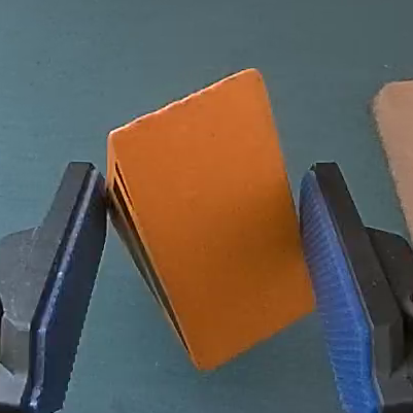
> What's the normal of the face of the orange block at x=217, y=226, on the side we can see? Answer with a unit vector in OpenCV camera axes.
[0.36, 0.40, -0.84]
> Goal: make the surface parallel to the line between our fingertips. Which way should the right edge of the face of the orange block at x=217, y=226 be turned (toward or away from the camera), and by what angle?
turn it toward the camera by 21 degrees
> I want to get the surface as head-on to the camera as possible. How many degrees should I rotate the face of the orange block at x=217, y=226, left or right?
turn it left by 25 degrees
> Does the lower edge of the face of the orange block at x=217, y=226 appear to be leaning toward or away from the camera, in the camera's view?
away from the camera
